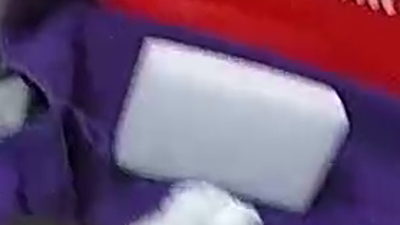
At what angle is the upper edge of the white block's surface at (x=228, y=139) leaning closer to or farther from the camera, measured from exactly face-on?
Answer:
Closer by 26 degrees.
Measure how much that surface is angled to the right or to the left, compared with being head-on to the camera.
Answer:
Right by 4 degrees.
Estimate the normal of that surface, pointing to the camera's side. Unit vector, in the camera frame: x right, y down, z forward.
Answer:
x=0.04, y=0.40, z=-0.91
